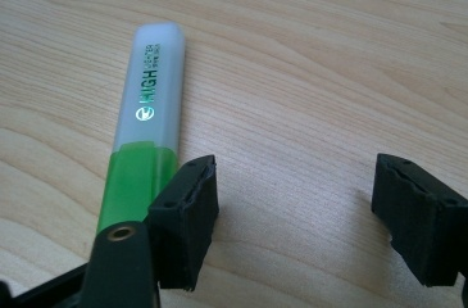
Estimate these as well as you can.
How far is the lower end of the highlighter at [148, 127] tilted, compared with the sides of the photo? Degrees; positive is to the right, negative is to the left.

-9

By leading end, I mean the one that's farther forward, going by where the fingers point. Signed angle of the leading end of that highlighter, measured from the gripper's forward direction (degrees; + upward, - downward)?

40

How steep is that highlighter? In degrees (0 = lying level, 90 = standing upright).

1 degree

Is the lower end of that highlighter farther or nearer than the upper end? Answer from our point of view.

nearer

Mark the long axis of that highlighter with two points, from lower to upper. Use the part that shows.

[130, 233] and [166, 20]

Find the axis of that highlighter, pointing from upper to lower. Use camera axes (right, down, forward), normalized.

(0.03, 0.85, -0.53)

